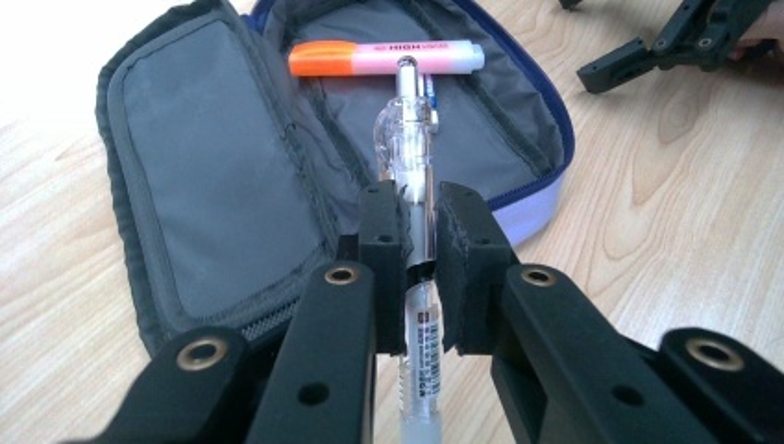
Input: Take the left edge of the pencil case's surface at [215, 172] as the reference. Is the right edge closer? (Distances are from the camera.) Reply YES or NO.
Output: YES
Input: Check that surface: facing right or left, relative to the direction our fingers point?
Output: Left
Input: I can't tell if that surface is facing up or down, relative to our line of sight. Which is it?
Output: Up
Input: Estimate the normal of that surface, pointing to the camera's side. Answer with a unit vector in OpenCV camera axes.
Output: x=-0.17, y=-0.32, z=-0.93
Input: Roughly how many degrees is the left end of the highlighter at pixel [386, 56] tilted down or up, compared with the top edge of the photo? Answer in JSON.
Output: {"direction": "down", "degrees": 1}
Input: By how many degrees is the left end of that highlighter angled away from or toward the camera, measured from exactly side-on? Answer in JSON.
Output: {"direction": "none", "degrees": 0}
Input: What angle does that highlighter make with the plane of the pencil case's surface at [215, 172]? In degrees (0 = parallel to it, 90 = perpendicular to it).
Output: 10°
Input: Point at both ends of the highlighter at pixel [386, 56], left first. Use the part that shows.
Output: [288, 59] and [484, 54]
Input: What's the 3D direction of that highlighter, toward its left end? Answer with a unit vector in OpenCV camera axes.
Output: x=-1.00, y=0.03, z=-0.01
